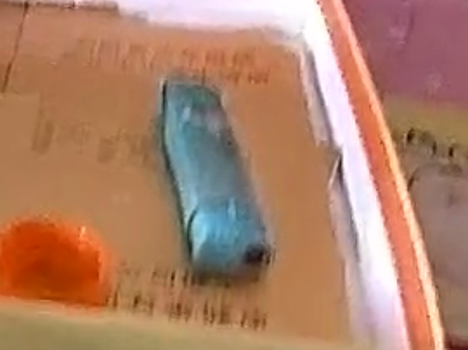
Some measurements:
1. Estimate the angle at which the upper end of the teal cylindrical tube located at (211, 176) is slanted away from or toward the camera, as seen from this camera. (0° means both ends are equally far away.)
53 degrees away
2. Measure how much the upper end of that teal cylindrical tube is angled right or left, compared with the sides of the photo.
16 degrees left
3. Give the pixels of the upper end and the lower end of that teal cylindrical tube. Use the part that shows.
(181, 75) and (238, 278)
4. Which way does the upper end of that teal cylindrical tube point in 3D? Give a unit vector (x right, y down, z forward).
x=-0.17, y=-0.59, z=0.79
